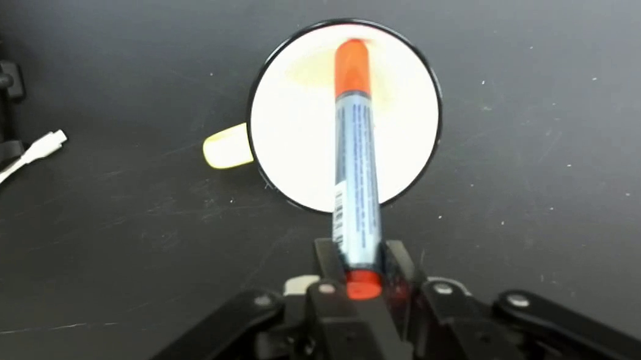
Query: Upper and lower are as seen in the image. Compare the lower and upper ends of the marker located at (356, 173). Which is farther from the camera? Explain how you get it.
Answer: Ends: lower (362, 299); upper (348, 40)
Axis, upper to lower (right, down, forward): x=0.01, y=0.82, z=-0.57
Result: the upper end
